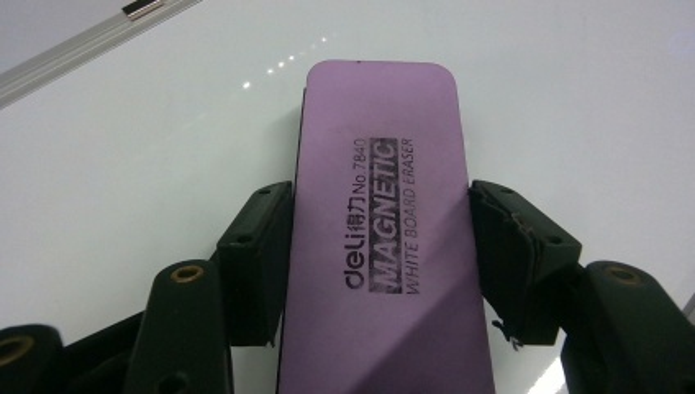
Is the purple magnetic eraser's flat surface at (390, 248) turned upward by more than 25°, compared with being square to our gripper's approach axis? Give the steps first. Normal (right, down, forward): x=0.01, y=-0.41, z=-0.91
Fingers: x=0.00, y=-0.30, z=0.95
Result: yep
